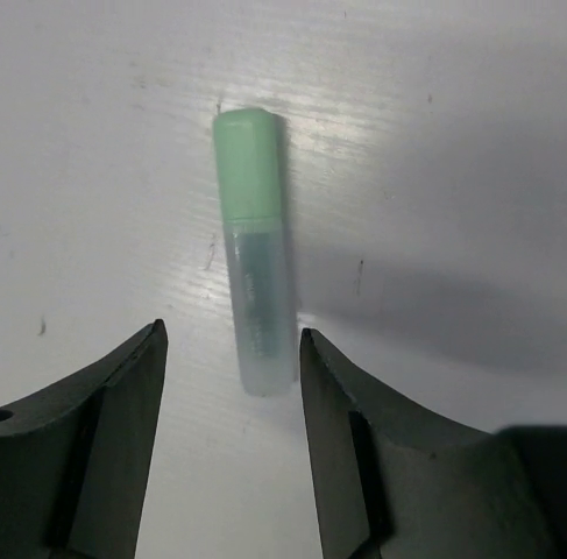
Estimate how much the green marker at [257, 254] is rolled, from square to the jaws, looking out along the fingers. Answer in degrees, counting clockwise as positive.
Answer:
-7
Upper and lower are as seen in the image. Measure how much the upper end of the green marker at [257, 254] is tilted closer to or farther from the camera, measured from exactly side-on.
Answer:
16° closer to the camera
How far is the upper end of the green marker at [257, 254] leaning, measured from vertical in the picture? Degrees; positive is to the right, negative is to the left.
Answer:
-6
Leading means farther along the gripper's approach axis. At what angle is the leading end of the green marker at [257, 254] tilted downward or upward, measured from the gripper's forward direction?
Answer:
58° upward
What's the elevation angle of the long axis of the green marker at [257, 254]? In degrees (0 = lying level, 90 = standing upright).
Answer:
5°
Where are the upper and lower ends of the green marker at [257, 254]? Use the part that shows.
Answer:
[243, 109] and [271, 395]
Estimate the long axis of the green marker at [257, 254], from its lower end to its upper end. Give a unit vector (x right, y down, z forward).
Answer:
x=-0.08, y=-0.95, z=-0.31
